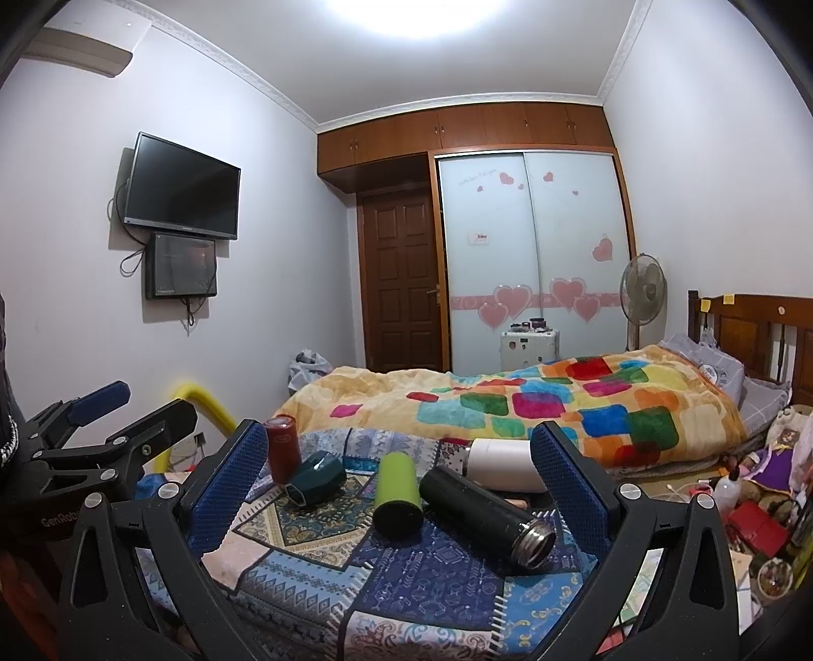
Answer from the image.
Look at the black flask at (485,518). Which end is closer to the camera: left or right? right
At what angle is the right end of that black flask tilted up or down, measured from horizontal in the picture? 33° down
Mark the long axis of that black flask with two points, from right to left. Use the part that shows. (548,556) and (423,476)
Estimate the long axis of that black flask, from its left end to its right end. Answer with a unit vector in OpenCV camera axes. [0.51, 0.04, -0.86]
